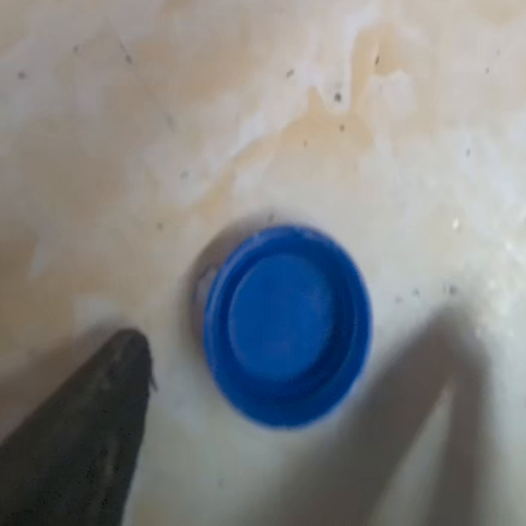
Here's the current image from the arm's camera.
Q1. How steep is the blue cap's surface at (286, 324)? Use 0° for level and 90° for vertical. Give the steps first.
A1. Normal (right, down, forward): (0.03, 0.02, -1.00)
Up: (0.04, -0.01, -1.00)
Result: 2 degrees

